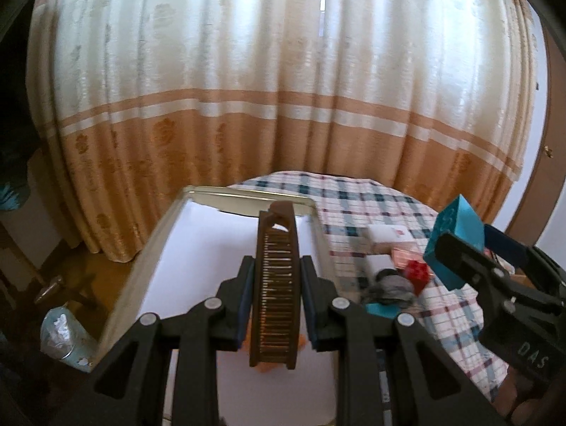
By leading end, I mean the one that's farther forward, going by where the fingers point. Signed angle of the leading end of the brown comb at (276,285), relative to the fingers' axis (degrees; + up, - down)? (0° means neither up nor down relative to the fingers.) 36
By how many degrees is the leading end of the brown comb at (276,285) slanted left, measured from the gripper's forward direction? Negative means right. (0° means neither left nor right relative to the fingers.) -2
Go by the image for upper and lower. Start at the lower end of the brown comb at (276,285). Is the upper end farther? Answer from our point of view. Yes.
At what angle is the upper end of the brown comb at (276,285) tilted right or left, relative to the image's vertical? 1° right.
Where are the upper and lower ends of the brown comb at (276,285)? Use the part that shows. (278,201) and (274,369)
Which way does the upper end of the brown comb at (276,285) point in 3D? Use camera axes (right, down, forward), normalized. x=0.01, y=-0.80, z=0.61
